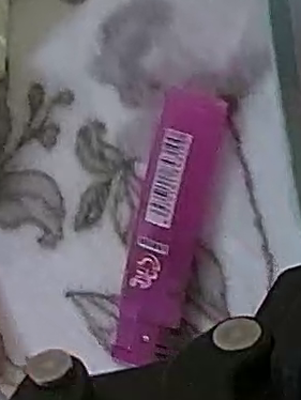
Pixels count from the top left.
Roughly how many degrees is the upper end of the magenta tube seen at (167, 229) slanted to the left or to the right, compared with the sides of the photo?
To the right by 12°

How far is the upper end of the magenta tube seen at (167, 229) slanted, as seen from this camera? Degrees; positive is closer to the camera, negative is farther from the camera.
6

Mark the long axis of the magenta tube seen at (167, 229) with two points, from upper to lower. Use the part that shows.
(204, 90) and (142, 370)

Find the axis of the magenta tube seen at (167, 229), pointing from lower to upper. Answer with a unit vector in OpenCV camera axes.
(0.27, -0.96, -0.07)

